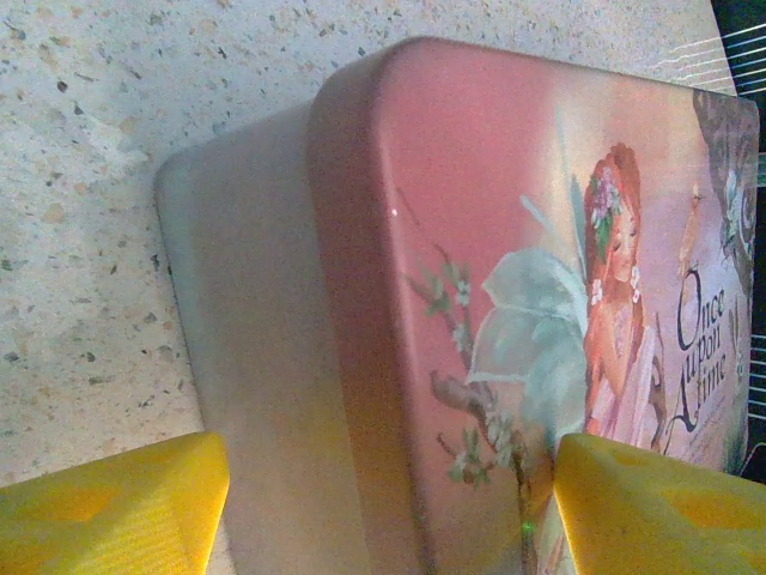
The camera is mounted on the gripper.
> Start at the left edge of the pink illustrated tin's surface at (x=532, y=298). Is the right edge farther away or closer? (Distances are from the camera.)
Farther away.
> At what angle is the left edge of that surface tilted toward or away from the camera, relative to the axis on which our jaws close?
44° toward.
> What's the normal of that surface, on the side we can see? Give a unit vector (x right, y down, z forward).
(0.67, 0.06, -0.74)
